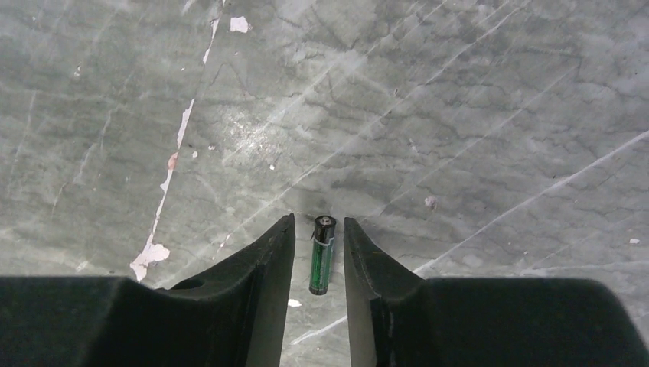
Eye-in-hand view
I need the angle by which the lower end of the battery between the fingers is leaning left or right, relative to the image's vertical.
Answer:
6 deg left
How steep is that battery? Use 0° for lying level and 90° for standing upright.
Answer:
6 deg
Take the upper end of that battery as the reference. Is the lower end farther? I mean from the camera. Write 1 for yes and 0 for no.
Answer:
1
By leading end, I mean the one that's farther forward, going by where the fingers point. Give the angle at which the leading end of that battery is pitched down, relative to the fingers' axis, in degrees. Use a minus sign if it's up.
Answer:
-59
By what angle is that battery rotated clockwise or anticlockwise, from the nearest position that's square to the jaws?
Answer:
6 deg clockwise
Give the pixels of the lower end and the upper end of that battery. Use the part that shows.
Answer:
[318, 294] and [325, 215]
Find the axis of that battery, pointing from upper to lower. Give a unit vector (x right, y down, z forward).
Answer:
(-0.09, 0.94, 0.32)
